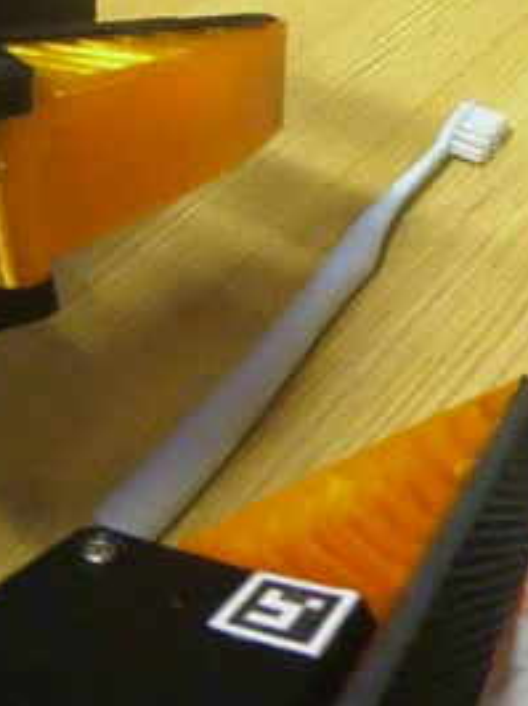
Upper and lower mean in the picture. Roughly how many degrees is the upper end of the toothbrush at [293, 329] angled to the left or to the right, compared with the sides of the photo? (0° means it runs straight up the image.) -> 39 degrees right
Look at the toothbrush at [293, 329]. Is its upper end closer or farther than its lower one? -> farther
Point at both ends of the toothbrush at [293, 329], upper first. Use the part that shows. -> [486, 104] and [127, 552]
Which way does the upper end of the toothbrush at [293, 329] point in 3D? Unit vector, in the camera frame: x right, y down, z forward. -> [0.58, -0.76, 0.29]
